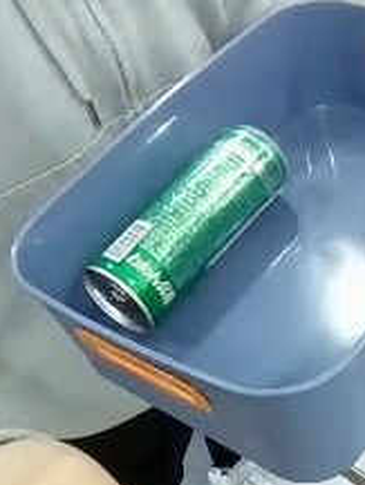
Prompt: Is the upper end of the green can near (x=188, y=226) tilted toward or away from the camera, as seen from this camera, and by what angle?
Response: away from the camera by 24°

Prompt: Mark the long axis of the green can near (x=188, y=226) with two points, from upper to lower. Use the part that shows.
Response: (x=272, y=140) and (x=108, y=314)

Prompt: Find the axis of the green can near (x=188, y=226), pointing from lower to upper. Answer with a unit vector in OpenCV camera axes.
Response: x=0.62, y=-0.69, z=0.38

